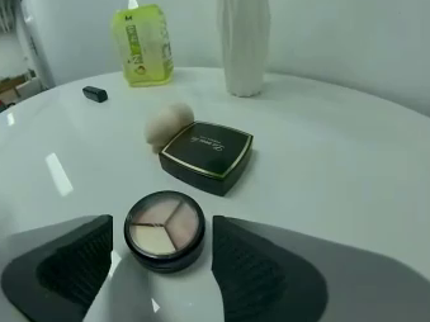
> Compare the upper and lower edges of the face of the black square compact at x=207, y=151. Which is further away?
the upper edge
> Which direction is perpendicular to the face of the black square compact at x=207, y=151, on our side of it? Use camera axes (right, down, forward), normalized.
[0.00, -0.72, -0.69]
